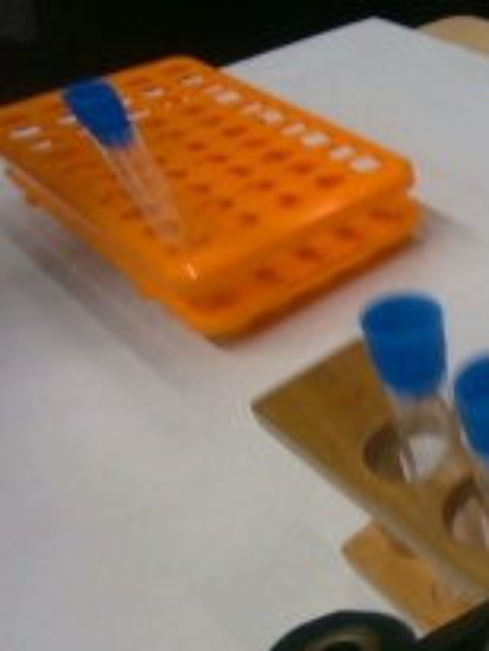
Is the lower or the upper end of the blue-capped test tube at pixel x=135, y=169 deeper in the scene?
lower
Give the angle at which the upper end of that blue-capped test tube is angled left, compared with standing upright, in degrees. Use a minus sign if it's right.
-1
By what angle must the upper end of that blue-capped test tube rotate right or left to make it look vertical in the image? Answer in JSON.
{"turn": "right", "degrees": 31}
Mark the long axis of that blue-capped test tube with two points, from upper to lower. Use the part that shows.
x=82, y=81 and x=182, y=248
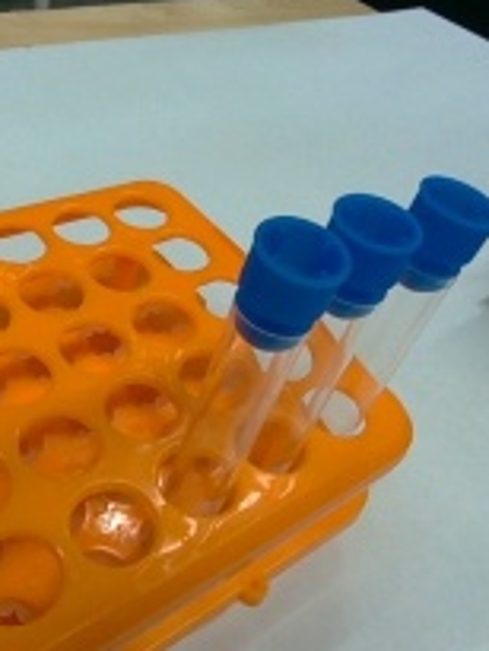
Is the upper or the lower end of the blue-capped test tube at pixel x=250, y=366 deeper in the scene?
lower
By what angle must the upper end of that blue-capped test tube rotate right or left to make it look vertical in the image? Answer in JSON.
{"turn": "left", "degrees": 24}
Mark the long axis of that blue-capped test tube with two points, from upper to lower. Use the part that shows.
x=313, y=224 and x=186, y=513
